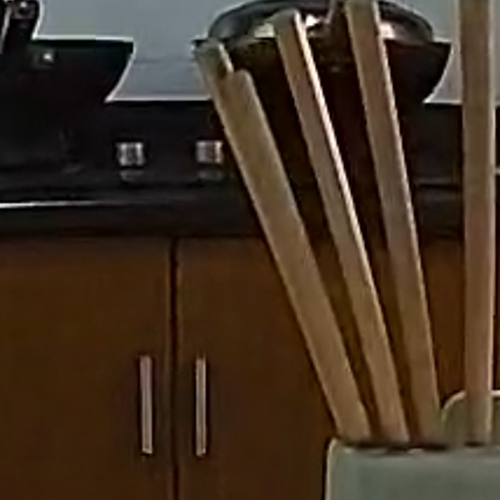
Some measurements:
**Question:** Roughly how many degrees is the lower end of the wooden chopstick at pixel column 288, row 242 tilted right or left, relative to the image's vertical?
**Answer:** right by 20°

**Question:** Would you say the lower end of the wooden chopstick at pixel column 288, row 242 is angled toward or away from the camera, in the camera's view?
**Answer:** away from the camera

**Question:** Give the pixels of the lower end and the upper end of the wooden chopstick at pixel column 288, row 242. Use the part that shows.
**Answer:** column 358, row 445 and column 214, row 42

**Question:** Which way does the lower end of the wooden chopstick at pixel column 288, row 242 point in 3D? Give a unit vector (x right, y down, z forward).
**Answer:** [0.30, 0.83, 0.48]

